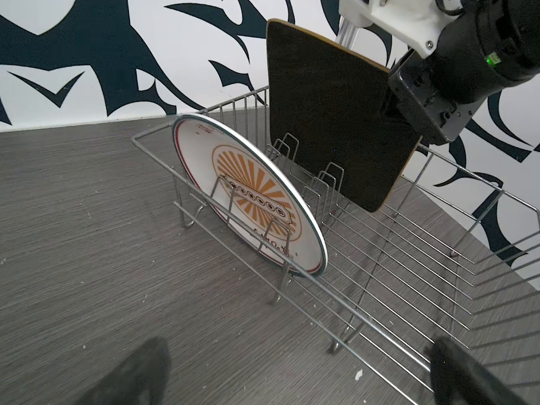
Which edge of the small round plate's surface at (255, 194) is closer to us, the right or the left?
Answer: the right edge
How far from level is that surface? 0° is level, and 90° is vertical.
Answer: 72°
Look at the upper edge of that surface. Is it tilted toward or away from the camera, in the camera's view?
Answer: toward the camera
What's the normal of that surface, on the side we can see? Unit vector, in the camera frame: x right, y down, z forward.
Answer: (-0.64, 0.65, -0.40)
